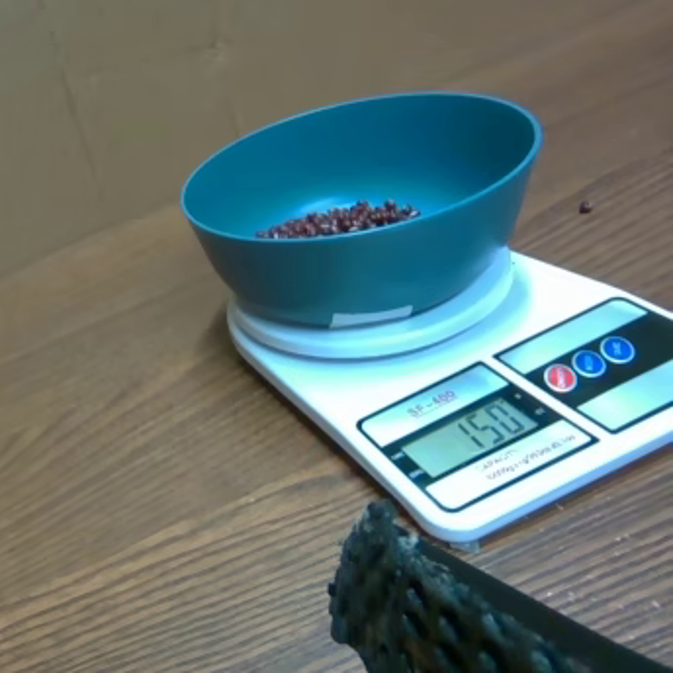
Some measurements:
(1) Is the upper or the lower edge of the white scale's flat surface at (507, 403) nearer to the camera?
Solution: Lower.
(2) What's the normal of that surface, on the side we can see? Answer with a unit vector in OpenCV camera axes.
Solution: [-0.05, -0.74, -0.67]
